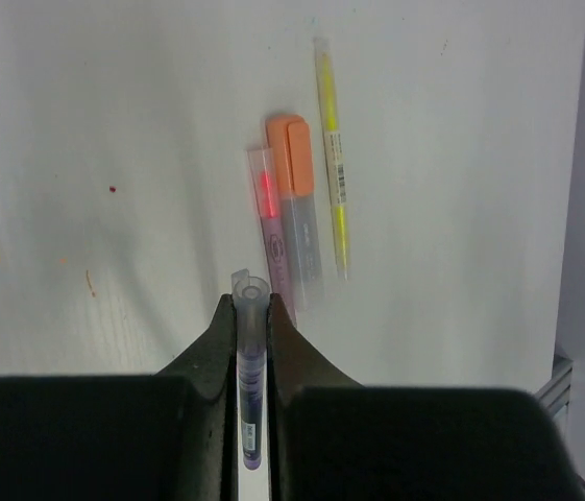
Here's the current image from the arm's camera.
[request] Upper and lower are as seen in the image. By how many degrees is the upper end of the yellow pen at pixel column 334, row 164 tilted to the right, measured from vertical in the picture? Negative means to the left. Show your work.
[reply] Ends: upper column 321, row 38; lower column 345, row 279
Result: -6
